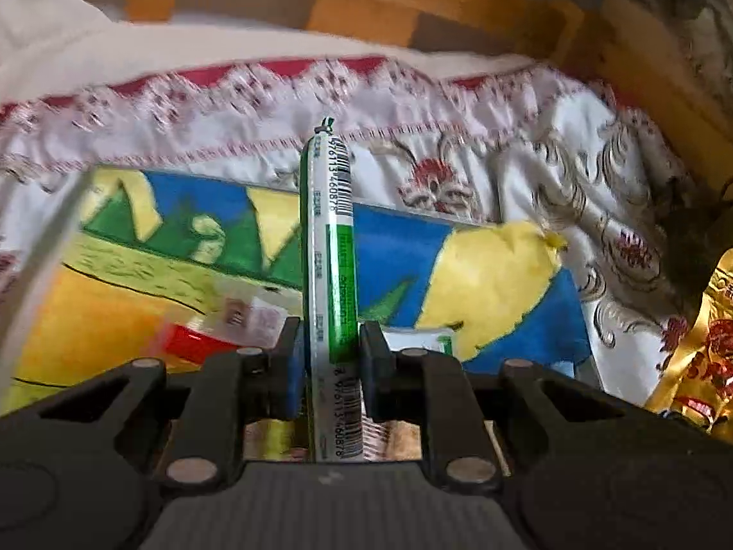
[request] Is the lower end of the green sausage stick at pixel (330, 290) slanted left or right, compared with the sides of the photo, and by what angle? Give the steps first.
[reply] Ends: lower (339, 461); upper (322, 118)
Result: 3° right
